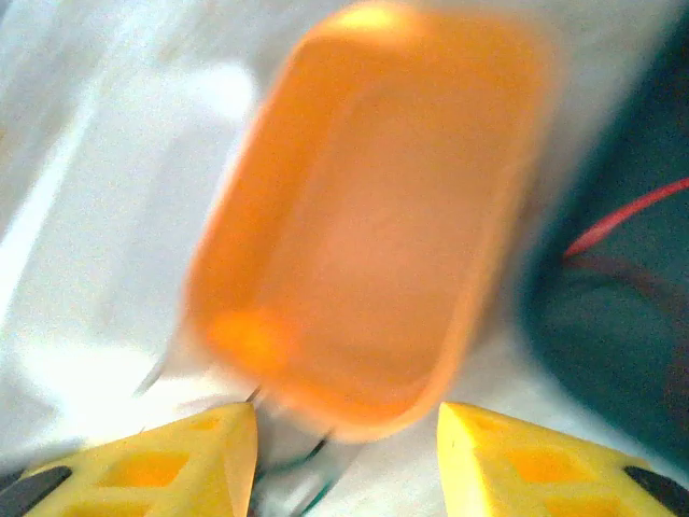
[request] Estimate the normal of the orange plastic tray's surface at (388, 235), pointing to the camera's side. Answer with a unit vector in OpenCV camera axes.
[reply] (-0.35, -0.28, -0.89)
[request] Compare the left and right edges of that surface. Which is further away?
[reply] Left.
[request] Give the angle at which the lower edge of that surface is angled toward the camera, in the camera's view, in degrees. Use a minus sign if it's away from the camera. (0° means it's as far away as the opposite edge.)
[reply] 20
